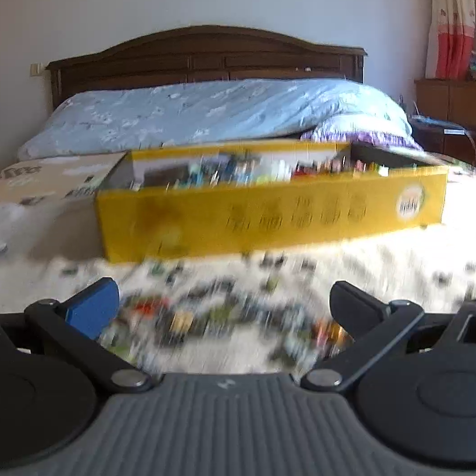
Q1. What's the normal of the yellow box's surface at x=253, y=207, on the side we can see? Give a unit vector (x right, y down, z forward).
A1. x=0.19, y=0.42, z=-0.89

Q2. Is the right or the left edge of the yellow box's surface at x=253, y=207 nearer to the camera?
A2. The left edge.

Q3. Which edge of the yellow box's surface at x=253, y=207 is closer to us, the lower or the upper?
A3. The upper edge.

